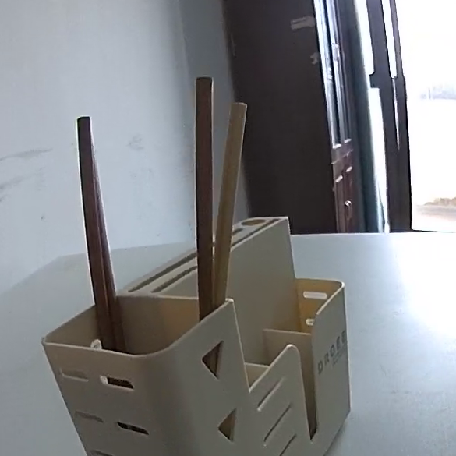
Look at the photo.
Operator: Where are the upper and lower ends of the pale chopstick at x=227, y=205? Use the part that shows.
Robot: x=239, y=103 and x=217, y=308
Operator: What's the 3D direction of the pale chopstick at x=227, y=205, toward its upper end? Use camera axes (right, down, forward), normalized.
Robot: [0.09, -0.99, 0.06]
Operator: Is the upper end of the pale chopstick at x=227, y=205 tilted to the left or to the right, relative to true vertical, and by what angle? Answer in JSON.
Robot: {"direction": "right", "degrees": 15}
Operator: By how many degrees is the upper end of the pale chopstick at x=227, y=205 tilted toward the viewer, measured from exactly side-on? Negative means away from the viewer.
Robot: -7
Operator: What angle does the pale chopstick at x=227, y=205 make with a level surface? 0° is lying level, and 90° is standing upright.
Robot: 68 degrees
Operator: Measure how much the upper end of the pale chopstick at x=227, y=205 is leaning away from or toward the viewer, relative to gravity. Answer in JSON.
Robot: {"direction": "away", "degrees": 17}
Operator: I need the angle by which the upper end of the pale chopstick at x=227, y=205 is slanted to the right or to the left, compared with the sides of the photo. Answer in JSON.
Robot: {"direction": "right", "degrees": 6}
